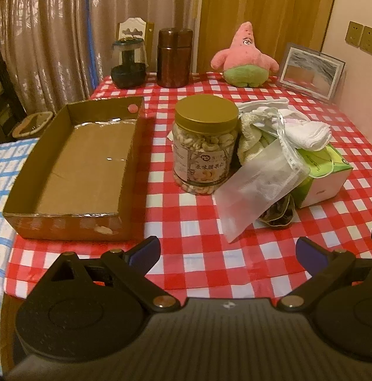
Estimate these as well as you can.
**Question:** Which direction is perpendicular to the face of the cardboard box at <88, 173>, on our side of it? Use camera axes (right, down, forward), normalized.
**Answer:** (0.00, -0.66, -0.75)

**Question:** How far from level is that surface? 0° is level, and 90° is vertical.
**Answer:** 2°

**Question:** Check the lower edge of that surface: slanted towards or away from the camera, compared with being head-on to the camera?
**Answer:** Towards

